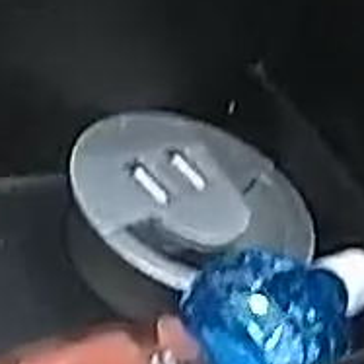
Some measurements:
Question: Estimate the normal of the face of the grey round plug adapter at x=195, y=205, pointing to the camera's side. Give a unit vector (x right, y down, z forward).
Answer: (0.37, -0.73, -0.57)

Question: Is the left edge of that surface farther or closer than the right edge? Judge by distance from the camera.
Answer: Closer

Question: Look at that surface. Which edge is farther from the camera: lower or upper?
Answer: The upper edge

